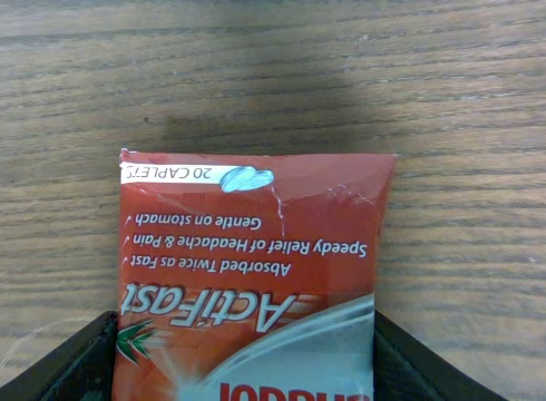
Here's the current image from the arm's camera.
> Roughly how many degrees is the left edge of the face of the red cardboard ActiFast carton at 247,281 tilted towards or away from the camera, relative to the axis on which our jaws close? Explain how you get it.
Normal (right, down, forward): (0.03, -0.10, -0.99)
Line between the fingertips: (0.99, 0.01, 0.11)
Result: 5 degrees away from the camera
